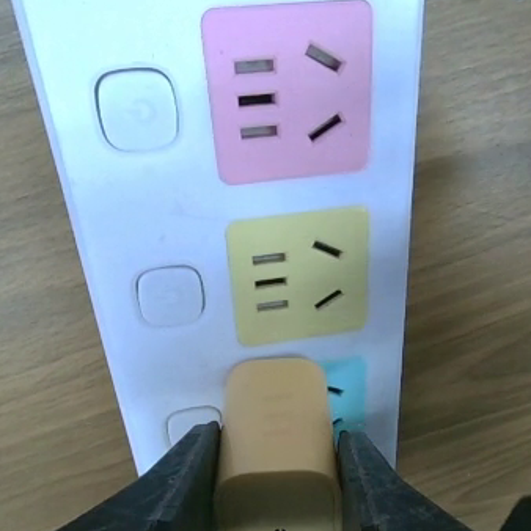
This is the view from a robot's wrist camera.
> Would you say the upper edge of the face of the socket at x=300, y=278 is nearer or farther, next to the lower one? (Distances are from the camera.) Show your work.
Normal (right, down, forward): [0.11, 0.44, -0.89]
Result: Nearer.
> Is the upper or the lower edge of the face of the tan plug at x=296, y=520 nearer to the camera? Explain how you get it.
Normal (right, down, forward): [0.00, 0.29, -0.96]
Result: The upper edge.
